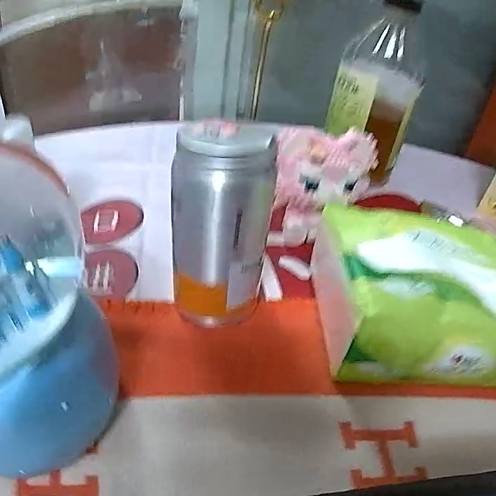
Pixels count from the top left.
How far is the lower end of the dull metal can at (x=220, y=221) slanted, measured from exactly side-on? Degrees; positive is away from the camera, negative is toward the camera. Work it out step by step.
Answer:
Ends: lower (x=217, y=324); upper (x=226, y=120)
Axis, upper to lower (right, down, forward): [-0.07, 0.87, 0.49]
Result: 28
